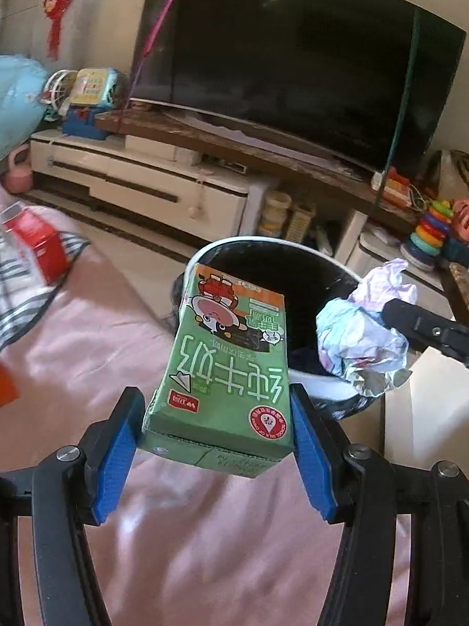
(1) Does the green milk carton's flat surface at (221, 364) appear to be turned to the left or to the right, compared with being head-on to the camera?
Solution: right
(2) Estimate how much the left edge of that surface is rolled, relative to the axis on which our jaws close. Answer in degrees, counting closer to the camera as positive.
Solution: 19
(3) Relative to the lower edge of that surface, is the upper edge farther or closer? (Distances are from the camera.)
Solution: farther
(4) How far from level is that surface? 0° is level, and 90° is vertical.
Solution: 10°
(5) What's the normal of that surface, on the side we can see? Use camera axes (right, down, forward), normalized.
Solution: (0.39, -0.66, -0.65)
